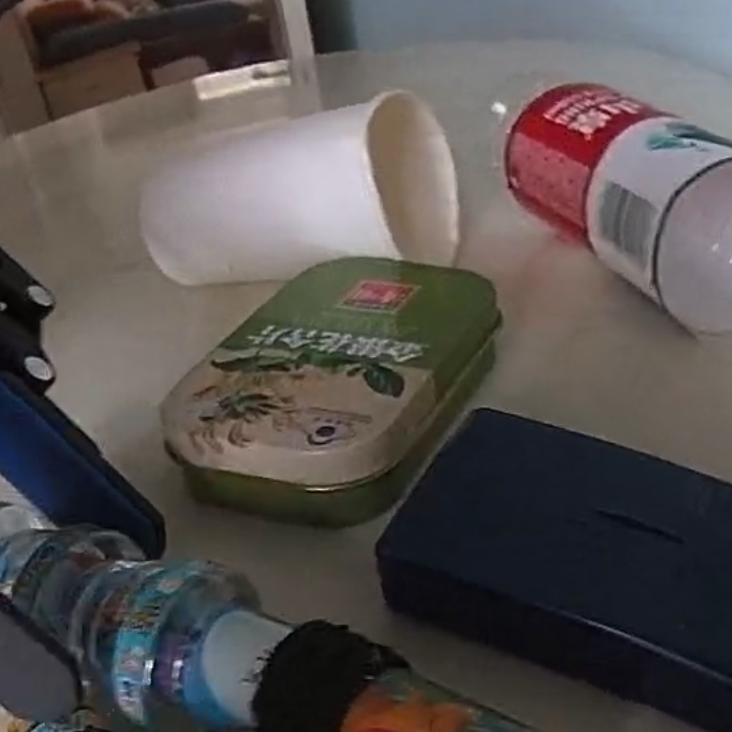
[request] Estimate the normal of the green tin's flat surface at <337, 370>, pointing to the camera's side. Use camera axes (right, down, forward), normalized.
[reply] x=-0.10, y=-0.84, z=-0.53
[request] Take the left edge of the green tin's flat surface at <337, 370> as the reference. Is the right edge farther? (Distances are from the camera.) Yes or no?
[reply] no
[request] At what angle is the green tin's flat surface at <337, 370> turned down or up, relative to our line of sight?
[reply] up by 57°
